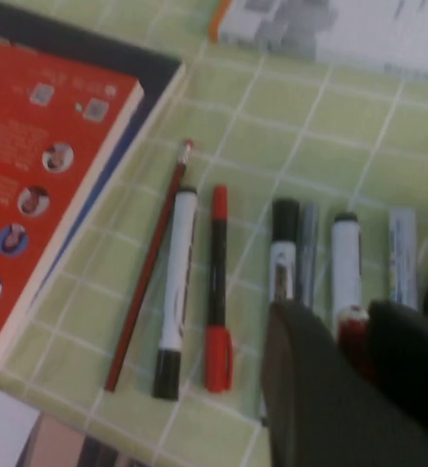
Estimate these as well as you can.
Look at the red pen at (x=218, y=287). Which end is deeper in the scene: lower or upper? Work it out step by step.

Ends: upper (x=219, y=186); lower (x=218, y=392)
Axis, lower to upper (right, down, forward): [0.01, -0.94, 0.35]
Result: upper

